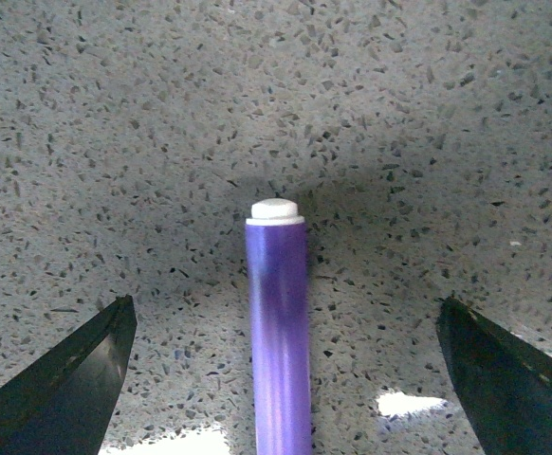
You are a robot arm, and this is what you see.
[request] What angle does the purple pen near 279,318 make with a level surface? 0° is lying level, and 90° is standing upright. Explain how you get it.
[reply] Ends: upper 275,199; lower 283,454
Axis, lower to upper (right, down, forward): x=-0.03, y=-1.00, z=-0.08
Up: x=-0.02, y=0.05, z=-1.00
Result: 2°.
